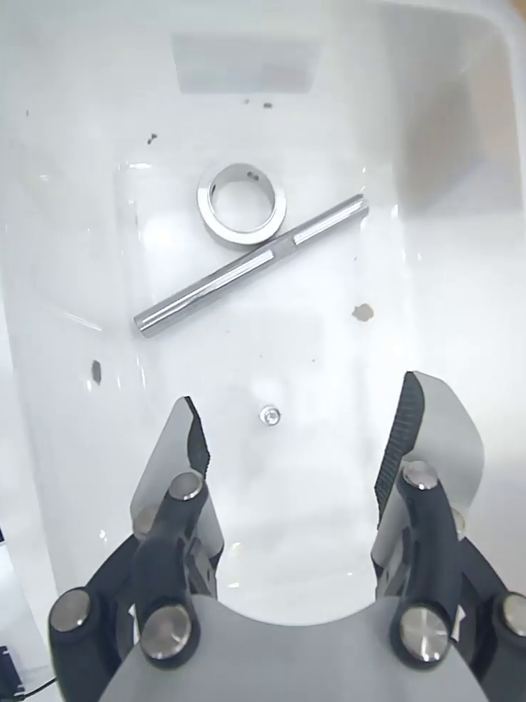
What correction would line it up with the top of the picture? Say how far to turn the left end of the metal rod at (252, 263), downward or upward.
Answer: Turn it up by 30 deg
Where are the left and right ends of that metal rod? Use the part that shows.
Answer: (138, 329) and (365, 199)
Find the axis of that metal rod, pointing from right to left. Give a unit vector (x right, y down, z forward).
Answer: (-0.85, 0.53, -0.05)
